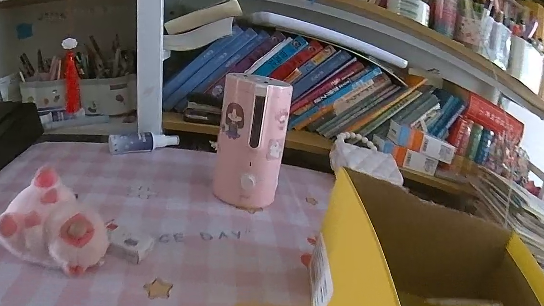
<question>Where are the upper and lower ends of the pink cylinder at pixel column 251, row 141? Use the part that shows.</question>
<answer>column 262, row 76 and column 238, row 206</answer>
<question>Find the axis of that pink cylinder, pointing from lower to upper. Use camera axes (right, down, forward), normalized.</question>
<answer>x=0.23, y=-0.92, z=-0.32</answer>
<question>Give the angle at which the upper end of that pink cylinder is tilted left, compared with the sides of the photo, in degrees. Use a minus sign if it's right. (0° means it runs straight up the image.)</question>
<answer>-11</answer>
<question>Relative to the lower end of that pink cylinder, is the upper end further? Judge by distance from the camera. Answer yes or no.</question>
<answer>No</answer>
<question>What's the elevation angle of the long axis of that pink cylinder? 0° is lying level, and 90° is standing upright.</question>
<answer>88°</answer>
